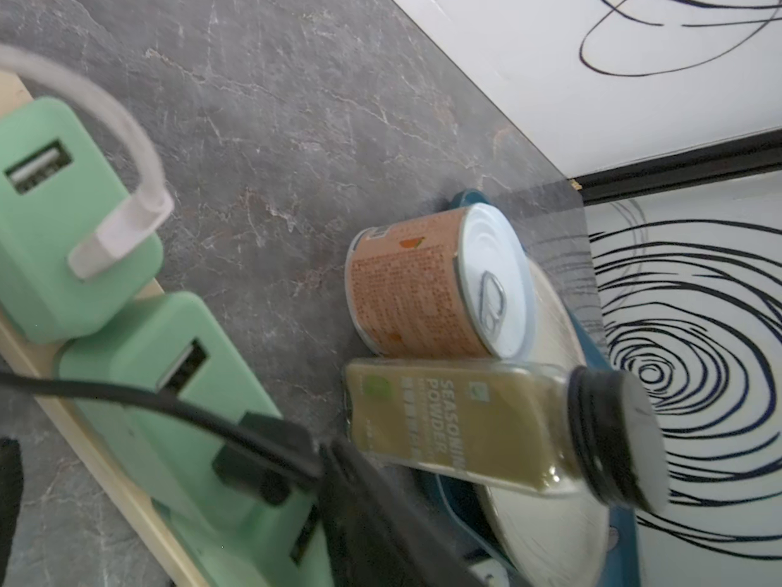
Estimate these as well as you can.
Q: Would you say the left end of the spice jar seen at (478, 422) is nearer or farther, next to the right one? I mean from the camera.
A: farther
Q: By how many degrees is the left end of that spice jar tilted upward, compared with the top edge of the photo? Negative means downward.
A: 8
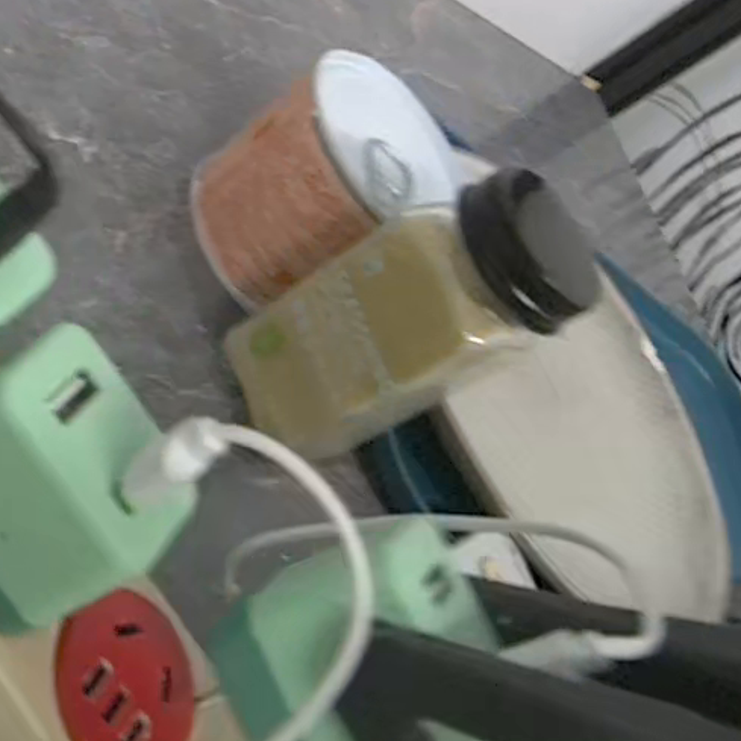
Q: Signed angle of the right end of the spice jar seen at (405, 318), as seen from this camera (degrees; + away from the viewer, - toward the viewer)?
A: -26
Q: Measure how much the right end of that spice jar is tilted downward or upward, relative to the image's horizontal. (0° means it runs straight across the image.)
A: 31° up
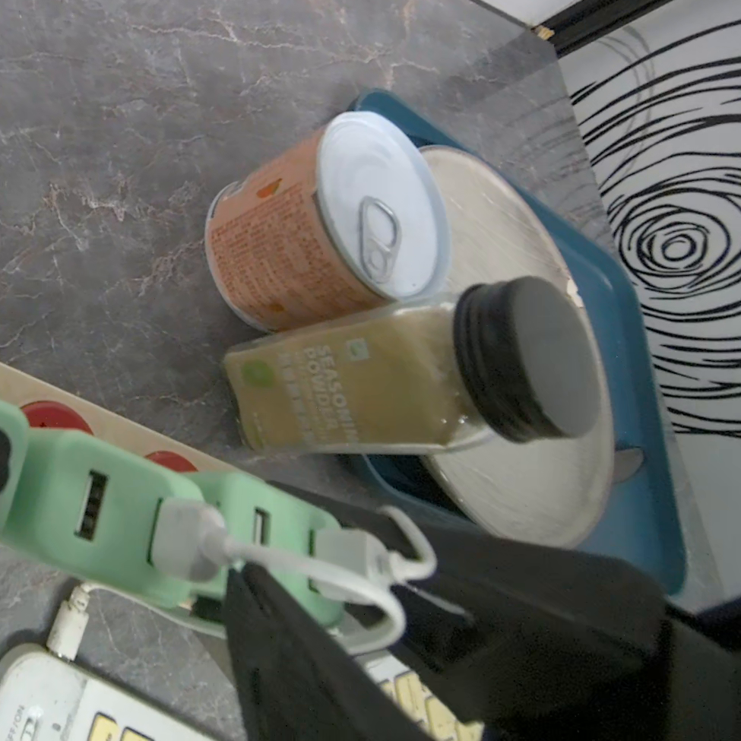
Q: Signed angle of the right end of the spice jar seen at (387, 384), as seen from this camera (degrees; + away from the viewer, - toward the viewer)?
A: -30
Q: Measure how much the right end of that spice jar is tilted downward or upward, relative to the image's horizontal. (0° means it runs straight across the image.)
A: 9° up
